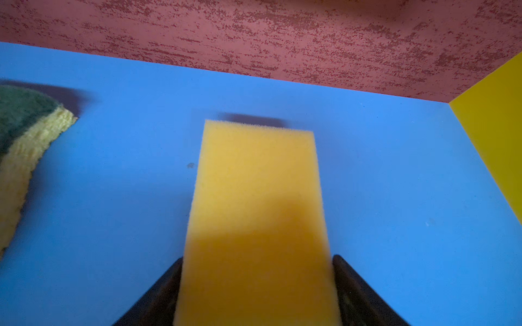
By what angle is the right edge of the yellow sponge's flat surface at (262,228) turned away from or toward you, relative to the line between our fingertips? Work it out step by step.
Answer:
Normal (right, down, forward): x=0.17, y=-0.47, z=-0.87
Line between the fingertips: x=1.00, y=0.00, z=0.02
Result: 9 degrees away from me
